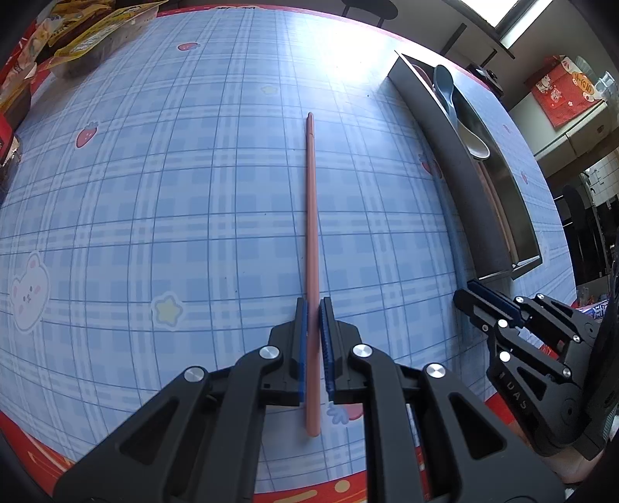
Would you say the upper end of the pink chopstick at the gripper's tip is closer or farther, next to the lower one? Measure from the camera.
Farther
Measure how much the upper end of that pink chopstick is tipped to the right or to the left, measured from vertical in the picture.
To the left by 1 degree
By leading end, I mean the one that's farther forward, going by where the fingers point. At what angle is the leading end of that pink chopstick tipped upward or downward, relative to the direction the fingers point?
Upward by 57 degrees
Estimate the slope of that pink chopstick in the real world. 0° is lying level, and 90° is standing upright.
1 degree
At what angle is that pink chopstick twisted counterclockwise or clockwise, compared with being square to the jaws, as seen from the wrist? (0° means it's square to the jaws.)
Counterclockwise by 1 degree
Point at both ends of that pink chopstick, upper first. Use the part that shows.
[309, 112] and [314, 437]
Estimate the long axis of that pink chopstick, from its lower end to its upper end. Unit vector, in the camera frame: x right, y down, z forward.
[-0.01, -0.95, 0.30]
